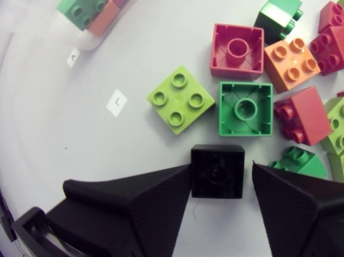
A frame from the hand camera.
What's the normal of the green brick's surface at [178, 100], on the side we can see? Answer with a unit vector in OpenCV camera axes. x=-0.24, y=0.10, z=-0.96
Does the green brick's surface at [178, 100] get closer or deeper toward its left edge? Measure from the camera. Deeper
